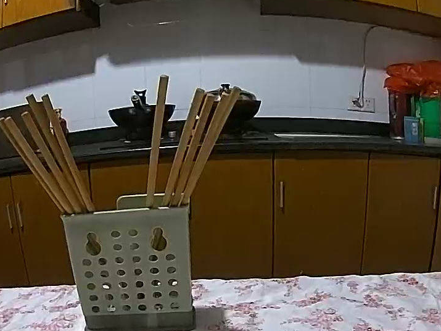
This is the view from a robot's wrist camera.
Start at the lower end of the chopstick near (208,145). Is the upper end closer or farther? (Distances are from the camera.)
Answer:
Closer.
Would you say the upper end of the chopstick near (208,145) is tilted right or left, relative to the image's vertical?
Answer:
Right.
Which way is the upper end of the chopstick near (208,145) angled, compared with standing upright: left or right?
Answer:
Right.
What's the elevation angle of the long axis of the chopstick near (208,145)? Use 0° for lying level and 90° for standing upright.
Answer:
60°.
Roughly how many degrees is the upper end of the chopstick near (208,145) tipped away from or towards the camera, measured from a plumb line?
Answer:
19° towards.
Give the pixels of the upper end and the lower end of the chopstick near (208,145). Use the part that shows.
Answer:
(234,86) and (183,205)
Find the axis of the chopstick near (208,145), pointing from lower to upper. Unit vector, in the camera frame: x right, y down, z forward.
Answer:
[0.38, -0.84, -0.39]
